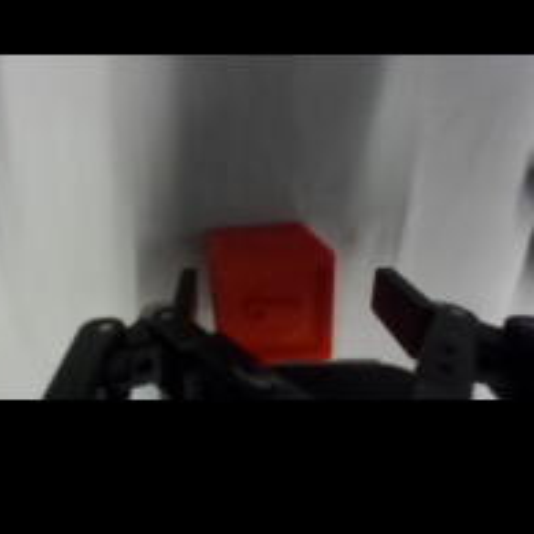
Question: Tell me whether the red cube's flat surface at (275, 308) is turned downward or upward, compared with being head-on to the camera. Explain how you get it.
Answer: Normal (right, down, forward): [0.15, 0.37, -0.91]
Result: down

